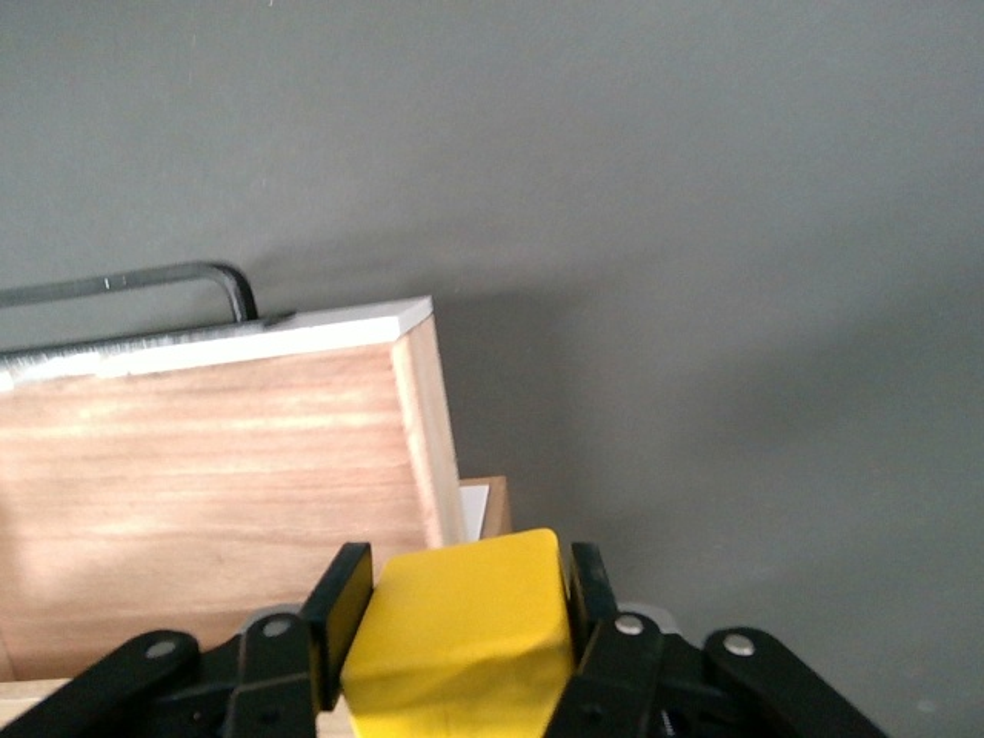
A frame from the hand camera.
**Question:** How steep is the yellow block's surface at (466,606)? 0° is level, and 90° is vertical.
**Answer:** 89 degrees

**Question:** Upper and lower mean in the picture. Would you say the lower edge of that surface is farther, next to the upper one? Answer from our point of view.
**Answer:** nope

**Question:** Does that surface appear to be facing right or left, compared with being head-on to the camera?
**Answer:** left

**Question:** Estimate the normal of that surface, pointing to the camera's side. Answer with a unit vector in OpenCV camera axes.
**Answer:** (-0.17, -0.95, -0.27)

